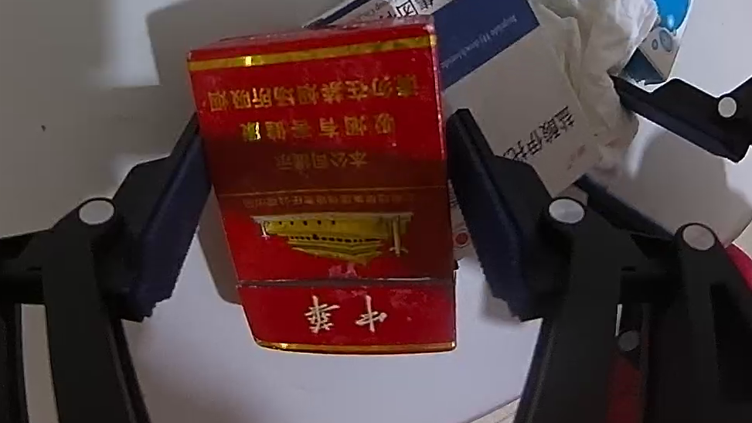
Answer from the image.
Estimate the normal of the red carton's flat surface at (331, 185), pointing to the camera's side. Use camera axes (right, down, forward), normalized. [-0.09, 0.47, -0.88]
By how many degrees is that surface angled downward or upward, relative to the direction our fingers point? Upward by 13°
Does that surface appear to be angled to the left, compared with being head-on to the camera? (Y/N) Y
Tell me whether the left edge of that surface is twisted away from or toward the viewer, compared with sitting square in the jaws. Away from the viewer
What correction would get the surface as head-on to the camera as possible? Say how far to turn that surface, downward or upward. Turn it upward by 25°
